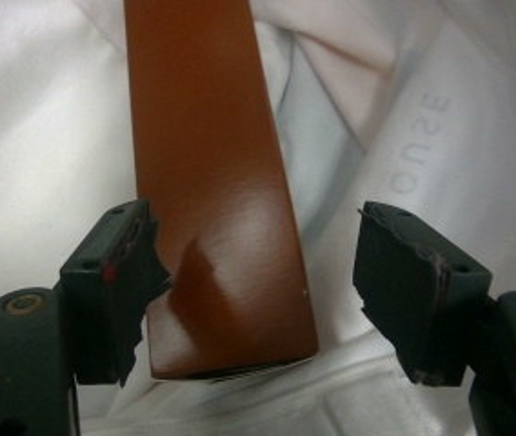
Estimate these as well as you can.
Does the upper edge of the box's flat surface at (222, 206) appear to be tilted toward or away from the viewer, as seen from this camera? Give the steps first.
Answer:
Normal (right, down, forward): [-0.11, -0.28, -0.95]
Result: Away.
